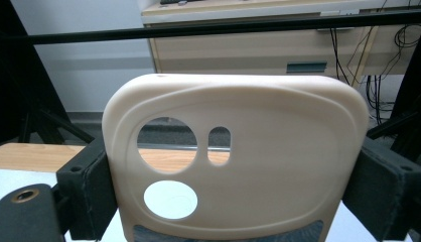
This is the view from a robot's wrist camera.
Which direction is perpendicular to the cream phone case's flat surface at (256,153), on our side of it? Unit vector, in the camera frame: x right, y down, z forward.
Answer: x=0.01, y=0.37, z=-0.93
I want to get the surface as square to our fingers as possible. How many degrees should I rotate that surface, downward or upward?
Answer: Turn it 4 degrees up
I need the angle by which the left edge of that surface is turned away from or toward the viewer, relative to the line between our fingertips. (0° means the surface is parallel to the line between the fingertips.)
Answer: 1 degree away
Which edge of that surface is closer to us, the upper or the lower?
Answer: Upper
